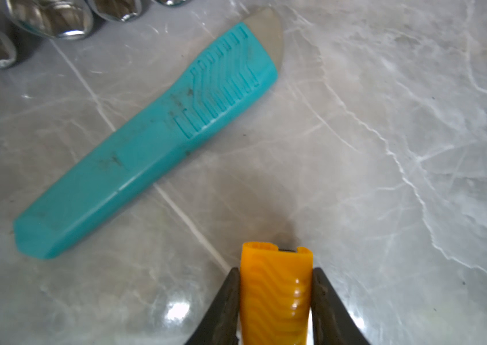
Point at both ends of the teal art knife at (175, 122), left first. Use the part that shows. (25, 253) and (283, 27)
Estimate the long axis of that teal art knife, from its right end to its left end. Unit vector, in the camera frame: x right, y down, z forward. [-0.75, 0.66, 0.04]
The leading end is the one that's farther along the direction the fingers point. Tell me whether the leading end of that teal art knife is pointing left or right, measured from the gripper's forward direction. right
